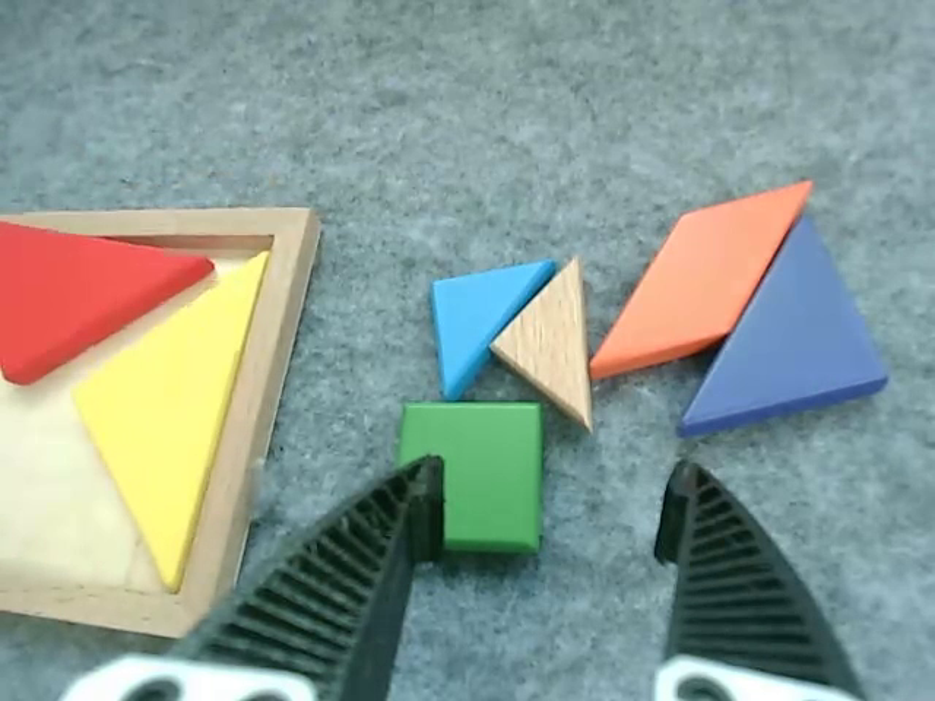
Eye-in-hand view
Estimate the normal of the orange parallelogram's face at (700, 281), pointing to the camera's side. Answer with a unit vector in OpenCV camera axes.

(-0.22, -0.39, -0.89)

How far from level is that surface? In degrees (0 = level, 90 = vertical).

0°

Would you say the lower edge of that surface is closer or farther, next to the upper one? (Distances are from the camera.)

Closer

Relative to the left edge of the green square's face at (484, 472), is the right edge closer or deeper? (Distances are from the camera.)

Closer

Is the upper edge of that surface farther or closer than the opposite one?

Farther

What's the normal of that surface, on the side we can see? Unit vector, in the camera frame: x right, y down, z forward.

(-0.20, -0.41, -0.89)

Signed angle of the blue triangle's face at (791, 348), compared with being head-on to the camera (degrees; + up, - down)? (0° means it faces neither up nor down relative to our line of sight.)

24

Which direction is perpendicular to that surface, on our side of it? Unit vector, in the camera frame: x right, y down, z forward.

(-0.24, -0.40, -0.88)

